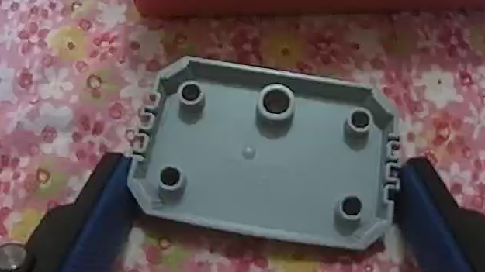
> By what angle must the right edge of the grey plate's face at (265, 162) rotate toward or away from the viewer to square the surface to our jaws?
0 deg.
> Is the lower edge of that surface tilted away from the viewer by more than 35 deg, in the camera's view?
No.
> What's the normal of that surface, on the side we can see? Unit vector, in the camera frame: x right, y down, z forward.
[-0.03, -0.34, -0.94]
